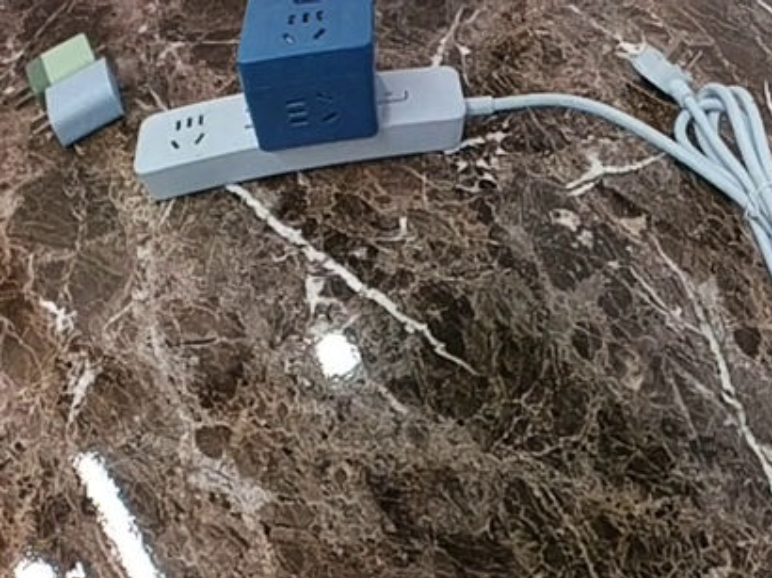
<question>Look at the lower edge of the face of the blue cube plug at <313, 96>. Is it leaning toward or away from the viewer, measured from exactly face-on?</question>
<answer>away</answer>
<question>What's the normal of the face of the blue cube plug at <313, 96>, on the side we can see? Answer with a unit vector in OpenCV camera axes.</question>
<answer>[0.08, 0.86, -0.50]</answer>
